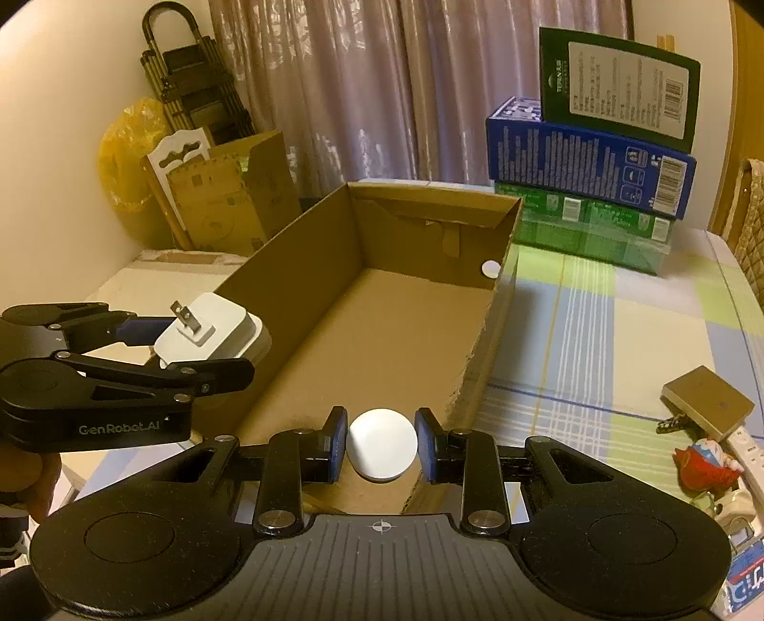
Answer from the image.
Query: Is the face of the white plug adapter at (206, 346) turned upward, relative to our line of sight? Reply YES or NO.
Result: YES
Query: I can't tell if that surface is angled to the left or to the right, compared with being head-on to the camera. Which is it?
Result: Left
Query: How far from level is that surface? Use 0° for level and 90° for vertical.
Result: 6°
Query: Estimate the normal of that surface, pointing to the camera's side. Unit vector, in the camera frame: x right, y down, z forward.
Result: [-0.15, -0.67, -0.73]
